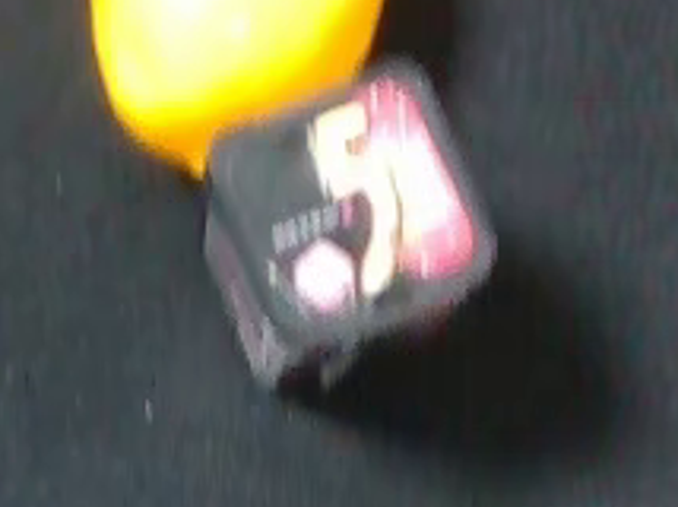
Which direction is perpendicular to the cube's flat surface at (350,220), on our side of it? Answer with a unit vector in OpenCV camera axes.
x=0.11, y=-0.20, z=-0.97
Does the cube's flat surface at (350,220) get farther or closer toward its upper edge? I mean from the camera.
Farther
